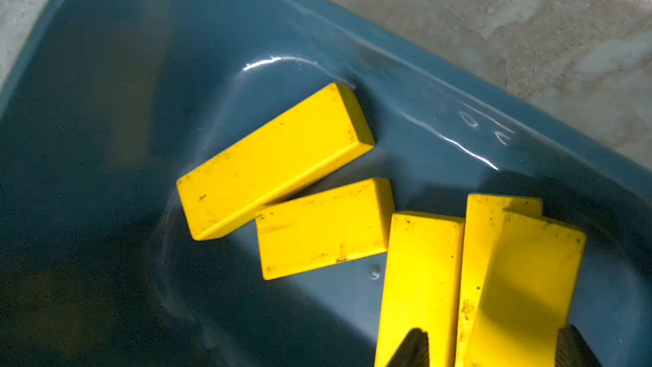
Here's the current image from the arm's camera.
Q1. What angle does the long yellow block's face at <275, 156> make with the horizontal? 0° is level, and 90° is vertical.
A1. 2°

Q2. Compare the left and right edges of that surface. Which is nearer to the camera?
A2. the right edge

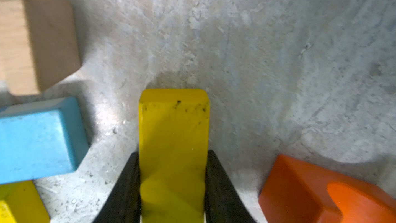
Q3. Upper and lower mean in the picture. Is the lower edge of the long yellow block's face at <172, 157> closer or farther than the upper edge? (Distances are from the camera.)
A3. farther

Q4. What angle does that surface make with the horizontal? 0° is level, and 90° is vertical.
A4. 2°

